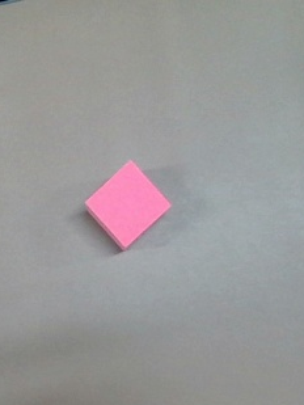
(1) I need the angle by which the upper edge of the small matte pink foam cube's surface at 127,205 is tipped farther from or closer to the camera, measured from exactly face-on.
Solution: Farther by 7 deg.
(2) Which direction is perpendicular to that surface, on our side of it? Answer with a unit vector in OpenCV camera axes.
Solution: (0.07, -0.13, -0.99)
